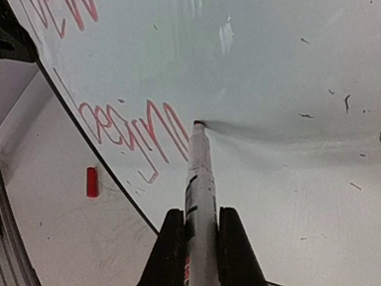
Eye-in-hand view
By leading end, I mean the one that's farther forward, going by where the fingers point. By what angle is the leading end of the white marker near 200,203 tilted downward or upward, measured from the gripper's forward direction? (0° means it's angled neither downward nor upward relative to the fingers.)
down by 14°
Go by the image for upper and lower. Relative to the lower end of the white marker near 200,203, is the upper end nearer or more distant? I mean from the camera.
more distant
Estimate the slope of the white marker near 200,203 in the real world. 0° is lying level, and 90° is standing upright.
31°
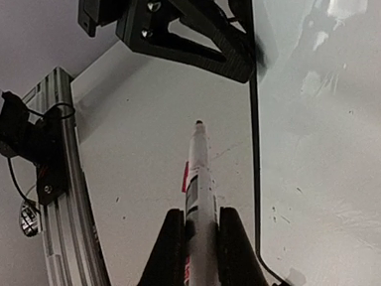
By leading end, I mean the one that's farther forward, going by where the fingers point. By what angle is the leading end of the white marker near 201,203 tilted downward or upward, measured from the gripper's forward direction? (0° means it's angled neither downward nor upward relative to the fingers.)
down by 6°
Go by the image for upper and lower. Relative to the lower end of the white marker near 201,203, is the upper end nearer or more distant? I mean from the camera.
more distant
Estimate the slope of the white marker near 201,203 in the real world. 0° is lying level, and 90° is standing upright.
24°
